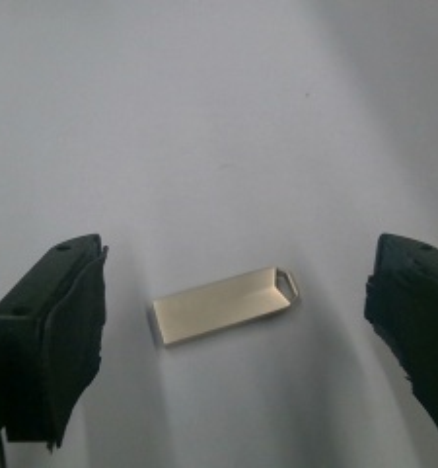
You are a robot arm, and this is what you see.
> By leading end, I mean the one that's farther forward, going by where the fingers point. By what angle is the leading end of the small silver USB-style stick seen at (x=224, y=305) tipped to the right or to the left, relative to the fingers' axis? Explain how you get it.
Ends: right (x=295, y=283); left (x=153, y=327)
Axis, left to right (right, down, forward): x=0.94, y=-0.26, z=0.23
Fingers: x=-0.04, y=-0.31, z=0.95
Result: Right by 74°
